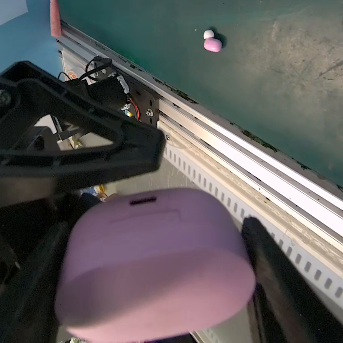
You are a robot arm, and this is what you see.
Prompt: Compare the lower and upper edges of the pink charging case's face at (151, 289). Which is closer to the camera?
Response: Upper

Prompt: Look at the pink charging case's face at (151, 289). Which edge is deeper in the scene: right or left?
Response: Right

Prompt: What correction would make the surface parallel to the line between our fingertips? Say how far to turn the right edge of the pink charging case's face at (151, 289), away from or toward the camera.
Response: Turn it 5° toward the camera

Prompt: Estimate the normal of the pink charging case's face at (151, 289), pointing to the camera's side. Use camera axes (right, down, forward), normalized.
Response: (0.17, 0.65, -0.74)

